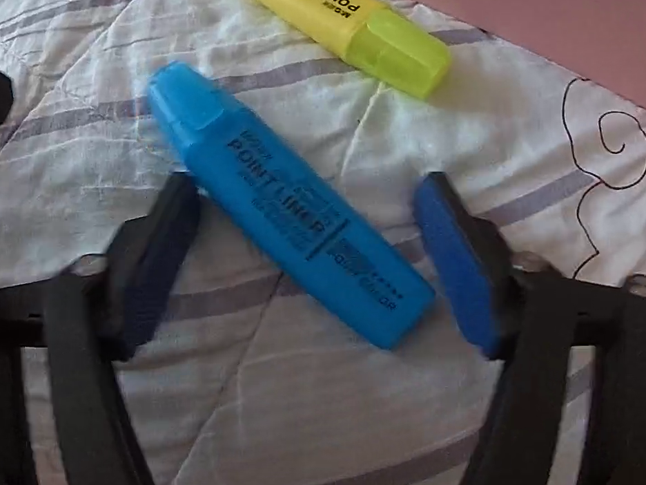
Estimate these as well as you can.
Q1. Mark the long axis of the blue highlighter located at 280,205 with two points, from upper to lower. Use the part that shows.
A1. 158,70 and 411,329

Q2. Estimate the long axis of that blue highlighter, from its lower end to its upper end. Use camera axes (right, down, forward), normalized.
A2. [-0.70, -0.71, 0.08]

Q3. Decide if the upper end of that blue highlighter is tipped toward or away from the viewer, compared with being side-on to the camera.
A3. away

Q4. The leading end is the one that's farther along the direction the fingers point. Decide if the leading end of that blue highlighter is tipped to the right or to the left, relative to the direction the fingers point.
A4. left

